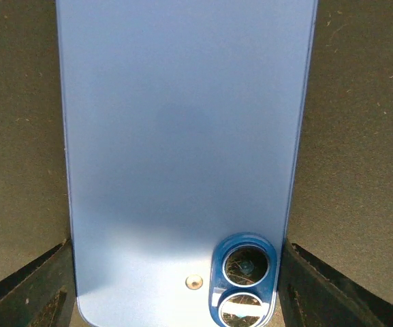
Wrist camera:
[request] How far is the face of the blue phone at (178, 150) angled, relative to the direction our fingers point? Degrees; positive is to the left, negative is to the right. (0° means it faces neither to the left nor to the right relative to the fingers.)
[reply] 0
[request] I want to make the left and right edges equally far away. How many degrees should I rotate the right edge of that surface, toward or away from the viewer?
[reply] 0 deg
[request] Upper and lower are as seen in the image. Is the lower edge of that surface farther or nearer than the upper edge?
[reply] Farther
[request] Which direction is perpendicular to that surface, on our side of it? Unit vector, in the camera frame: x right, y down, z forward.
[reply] (0.06, 0.20, -0.98)
